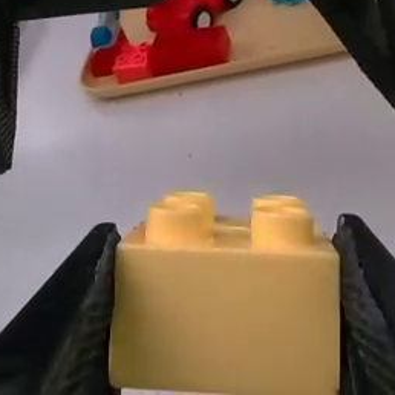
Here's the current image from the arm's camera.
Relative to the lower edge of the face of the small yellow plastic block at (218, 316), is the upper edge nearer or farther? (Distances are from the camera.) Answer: Nearer
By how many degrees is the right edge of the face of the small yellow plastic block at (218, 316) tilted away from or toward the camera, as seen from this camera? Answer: Toward by 2°
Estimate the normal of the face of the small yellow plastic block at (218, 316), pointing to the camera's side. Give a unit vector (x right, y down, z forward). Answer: (-0.07, 0.11, -0.99)
